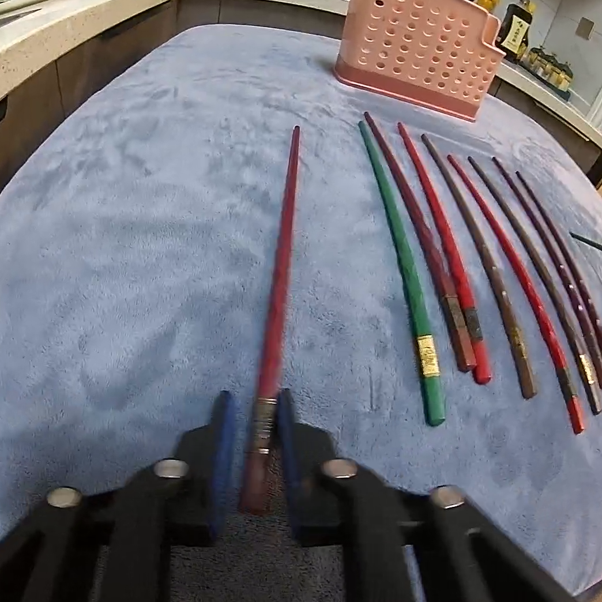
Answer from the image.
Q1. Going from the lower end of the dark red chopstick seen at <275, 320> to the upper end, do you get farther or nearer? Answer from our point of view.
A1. farther

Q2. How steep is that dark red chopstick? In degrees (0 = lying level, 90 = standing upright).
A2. 0 deg

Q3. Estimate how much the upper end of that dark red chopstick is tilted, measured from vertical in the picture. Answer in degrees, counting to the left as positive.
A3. -7

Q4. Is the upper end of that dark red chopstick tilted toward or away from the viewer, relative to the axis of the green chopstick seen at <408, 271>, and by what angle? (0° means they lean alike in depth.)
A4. 0 deg

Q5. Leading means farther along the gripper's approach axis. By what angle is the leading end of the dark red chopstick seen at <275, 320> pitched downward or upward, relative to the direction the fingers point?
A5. 41 deg up

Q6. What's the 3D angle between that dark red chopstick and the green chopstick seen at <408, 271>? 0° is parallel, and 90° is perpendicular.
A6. 4 deg

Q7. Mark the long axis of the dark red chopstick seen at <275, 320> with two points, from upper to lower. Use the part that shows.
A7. <296, 125> and <250, 513>

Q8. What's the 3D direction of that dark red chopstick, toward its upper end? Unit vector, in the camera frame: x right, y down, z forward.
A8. (0.06, -0.81, 0.58)

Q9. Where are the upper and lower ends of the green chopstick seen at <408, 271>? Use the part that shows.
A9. <361, 121> and <435, 425>

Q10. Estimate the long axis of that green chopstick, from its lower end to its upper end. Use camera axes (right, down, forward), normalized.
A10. (0.00, -0.82, 0.57)

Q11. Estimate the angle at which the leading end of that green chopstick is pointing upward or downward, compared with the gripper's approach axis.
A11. 41 deg up

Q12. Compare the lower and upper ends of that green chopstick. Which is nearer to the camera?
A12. lower

